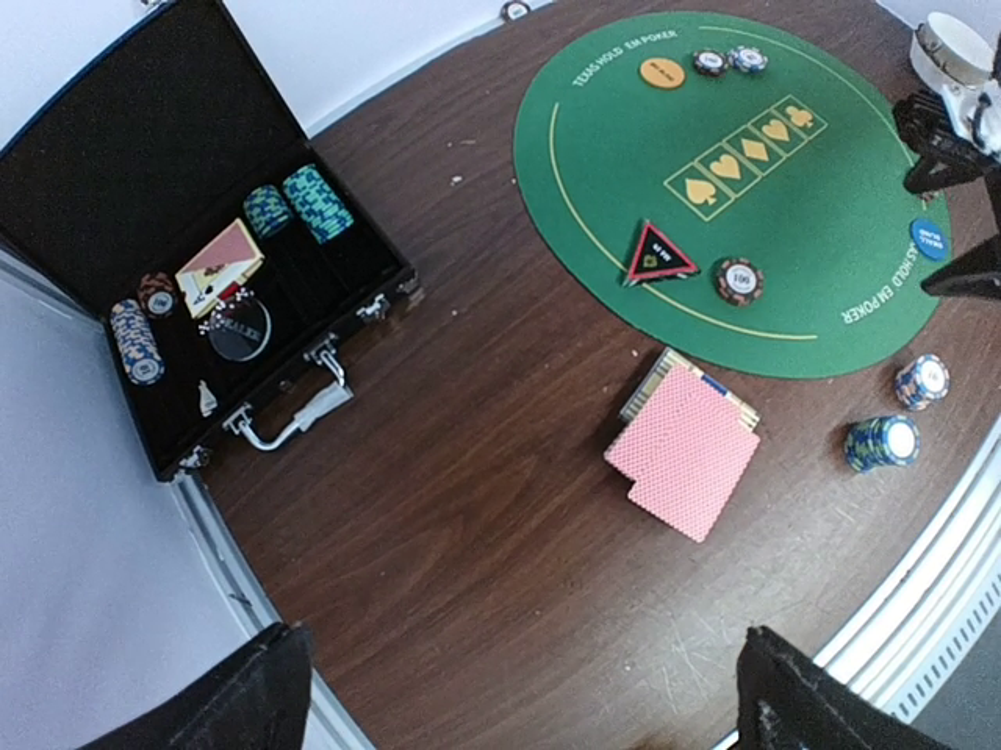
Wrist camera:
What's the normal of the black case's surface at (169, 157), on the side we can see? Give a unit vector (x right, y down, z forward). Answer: [0.56, 0.63, -0.54]
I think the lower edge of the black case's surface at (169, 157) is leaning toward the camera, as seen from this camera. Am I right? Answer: no
